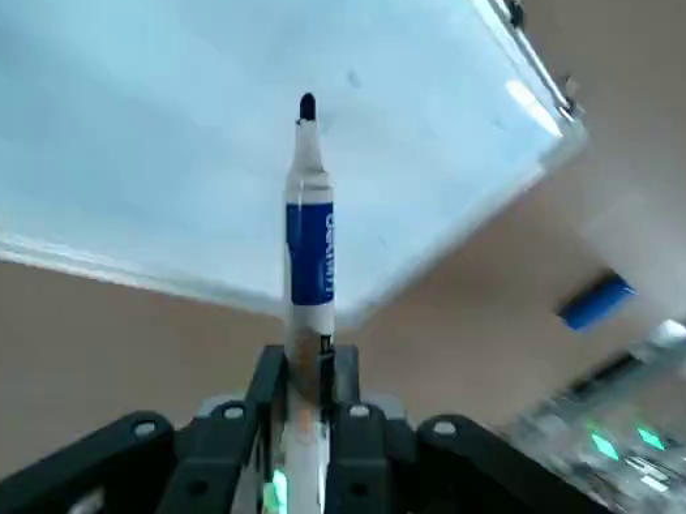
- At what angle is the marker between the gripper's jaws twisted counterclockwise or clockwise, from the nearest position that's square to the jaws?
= clockwise by 1 degree
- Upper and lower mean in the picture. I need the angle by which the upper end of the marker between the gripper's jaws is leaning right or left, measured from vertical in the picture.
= 0 degrees
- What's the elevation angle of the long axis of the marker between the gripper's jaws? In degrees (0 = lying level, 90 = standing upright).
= 42 degrees
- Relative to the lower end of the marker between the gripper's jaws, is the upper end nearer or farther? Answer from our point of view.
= nearer
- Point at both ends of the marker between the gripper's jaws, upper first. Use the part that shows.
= (309, 94) and (309, 513)
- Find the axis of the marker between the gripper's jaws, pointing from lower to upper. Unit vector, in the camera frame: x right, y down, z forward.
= [0.01, -0.99, -0.15]
